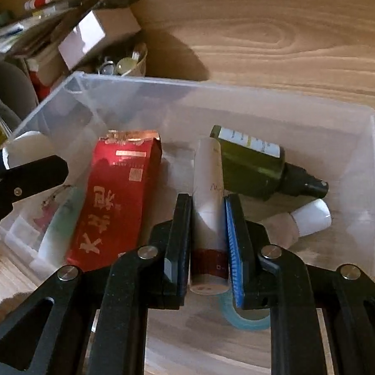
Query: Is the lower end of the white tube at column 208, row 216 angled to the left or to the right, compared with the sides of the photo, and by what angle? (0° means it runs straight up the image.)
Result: to the right by 2°
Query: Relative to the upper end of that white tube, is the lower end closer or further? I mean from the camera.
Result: closer
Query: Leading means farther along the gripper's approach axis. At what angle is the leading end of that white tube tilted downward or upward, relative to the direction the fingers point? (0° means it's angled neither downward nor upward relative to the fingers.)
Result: upward by 22°
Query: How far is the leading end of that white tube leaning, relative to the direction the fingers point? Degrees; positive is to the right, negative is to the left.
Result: -1
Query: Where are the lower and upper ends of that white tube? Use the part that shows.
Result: column 210, row 294 and column 206, row 137
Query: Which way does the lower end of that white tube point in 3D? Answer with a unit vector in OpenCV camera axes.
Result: x=-0.04, y=0.74, z=-0.67
